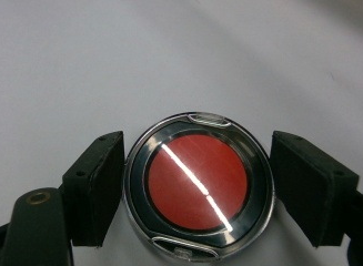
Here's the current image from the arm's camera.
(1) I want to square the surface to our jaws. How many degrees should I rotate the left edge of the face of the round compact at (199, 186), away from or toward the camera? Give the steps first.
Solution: Normal (right, down, forward): (-0.05, -0.43, -0.90)
Line between the fingertips: (1.00, 0.01, 0.02)
Result: Turn it 4 degrees toward the camera
